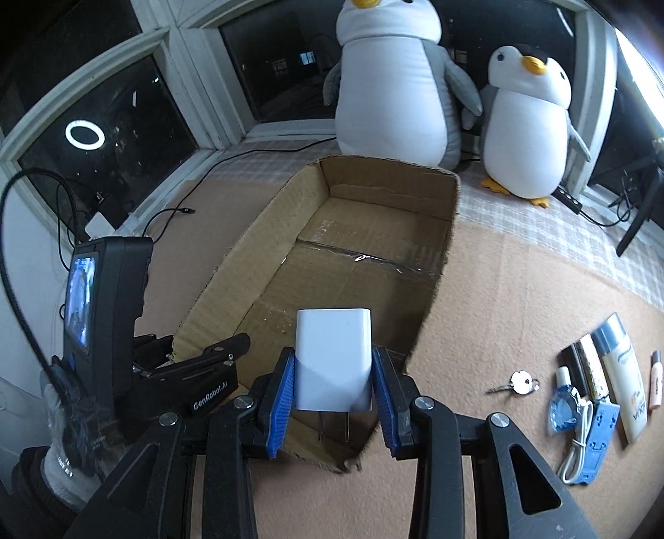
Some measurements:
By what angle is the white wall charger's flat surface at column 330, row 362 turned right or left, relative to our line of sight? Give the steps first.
Normal (right, down, forward): (-0.10, -0.40, -0.91)
Result: 6 degrees left
